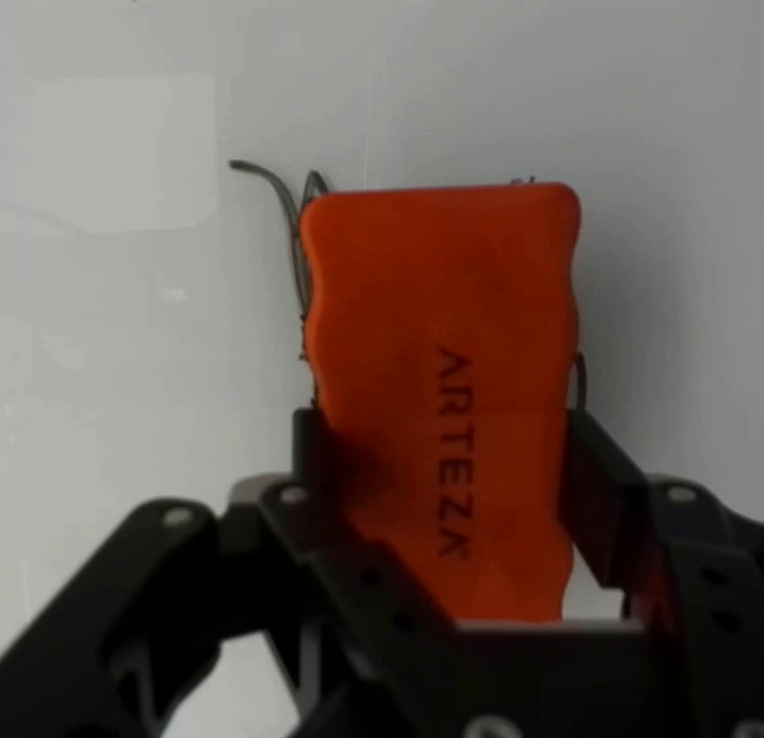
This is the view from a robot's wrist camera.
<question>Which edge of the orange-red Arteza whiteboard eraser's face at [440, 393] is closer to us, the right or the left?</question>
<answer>Left.</answer>
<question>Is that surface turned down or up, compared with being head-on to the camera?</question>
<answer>Down.</answer>
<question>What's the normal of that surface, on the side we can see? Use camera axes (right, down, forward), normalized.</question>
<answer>[0.11, 0.18, -0.98]</answer>
